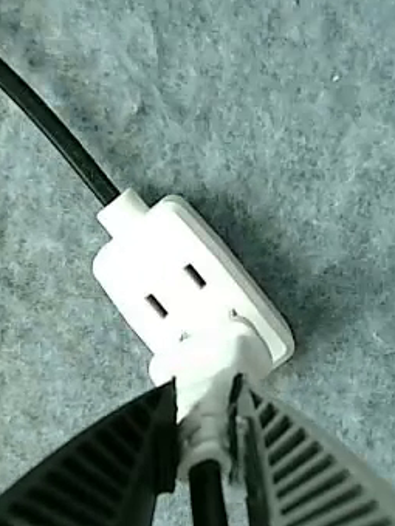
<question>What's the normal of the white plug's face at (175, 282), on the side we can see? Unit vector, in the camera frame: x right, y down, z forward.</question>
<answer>x=-0.27, y=0.17, z=-0.95</answer>
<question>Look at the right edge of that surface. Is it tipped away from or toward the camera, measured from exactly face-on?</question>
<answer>toward</answer>
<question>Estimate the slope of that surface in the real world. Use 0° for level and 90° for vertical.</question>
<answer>10 deg</answer>
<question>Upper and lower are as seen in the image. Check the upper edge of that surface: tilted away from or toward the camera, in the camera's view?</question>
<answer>toward</answer>
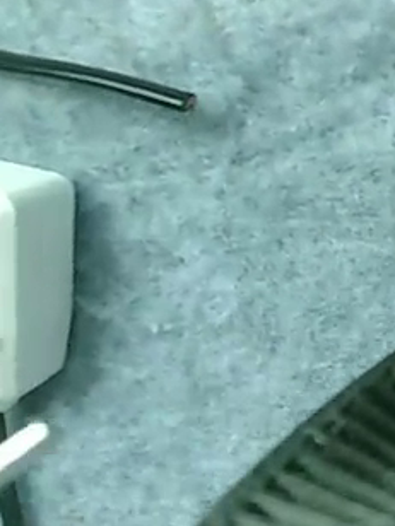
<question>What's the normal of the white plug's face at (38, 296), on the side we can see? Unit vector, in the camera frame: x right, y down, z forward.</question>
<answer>x=0.89, y=0.22, z=-0.40</answer>
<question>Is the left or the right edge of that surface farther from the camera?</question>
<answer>right</answer>
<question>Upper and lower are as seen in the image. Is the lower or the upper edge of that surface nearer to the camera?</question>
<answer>upper</answer>
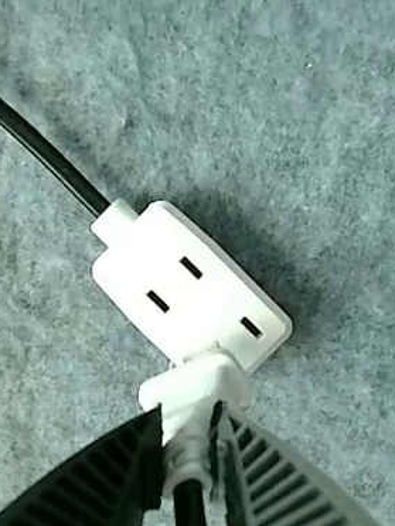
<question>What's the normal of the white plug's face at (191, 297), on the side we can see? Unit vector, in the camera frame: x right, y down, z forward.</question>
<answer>x=-0.14, y=0.20, z=-0.97</answer>
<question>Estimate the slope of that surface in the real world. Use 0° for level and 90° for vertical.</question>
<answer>3 deg</answer>
